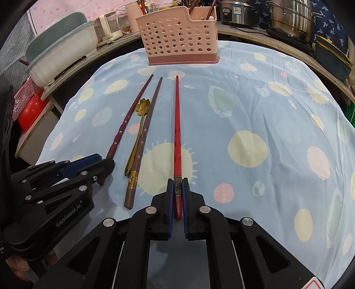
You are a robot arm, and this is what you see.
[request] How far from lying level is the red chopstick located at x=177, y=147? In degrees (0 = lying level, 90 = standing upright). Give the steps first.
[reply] Ends: lower x=177, y=219; upper x=177, y=75
Axis, upper to lower (right, down, forward): (0.00, 0.80, -0.60)
Up: (-0.16, -0.56, -0.81)
Result: 2 degrees
